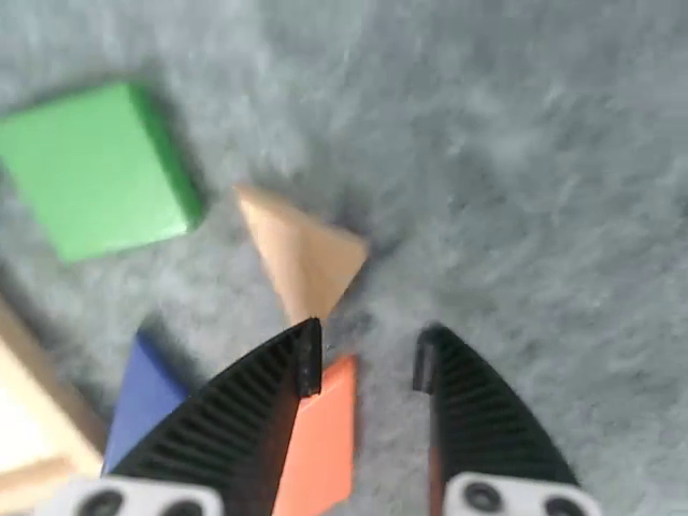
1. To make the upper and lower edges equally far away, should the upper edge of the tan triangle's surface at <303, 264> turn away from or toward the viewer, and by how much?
Turn it 26° away from the viewer
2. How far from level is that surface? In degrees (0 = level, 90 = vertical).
2°
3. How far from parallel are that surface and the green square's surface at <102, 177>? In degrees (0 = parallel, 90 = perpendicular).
1°
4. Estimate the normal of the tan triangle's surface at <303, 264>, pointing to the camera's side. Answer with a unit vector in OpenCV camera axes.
x=-0.05, y=0.42, z=-0.91
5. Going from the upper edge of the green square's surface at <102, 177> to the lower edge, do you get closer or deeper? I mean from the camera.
Deeper
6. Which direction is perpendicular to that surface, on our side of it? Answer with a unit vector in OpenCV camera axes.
x=-0.06, y=0.42, z=-0.90
